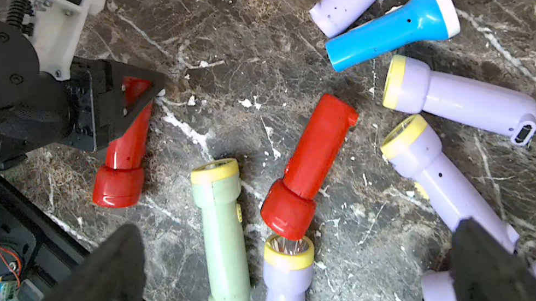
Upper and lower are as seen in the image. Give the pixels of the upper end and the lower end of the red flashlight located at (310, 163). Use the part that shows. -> (339, 100) and (277, 233)
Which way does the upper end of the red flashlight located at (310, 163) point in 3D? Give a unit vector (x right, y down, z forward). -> x=0.46, y=-0.87, z=-0.19
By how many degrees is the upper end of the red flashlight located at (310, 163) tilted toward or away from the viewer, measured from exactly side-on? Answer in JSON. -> {"direction": "toward", "degrees": 10}
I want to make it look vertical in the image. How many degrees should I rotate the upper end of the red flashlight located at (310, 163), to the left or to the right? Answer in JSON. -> {"turn": "left", "degrees": 25}
